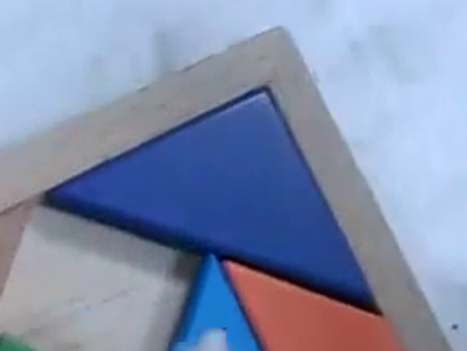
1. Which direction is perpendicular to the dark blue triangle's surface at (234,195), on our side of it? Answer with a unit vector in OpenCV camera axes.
x=0.20, y=-0.30, z=-0.93
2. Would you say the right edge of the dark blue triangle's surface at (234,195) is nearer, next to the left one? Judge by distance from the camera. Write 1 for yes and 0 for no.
0
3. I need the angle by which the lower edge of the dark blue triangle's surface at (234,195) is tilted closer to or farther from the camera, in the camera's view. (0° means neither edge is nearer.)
17° closer to the camera
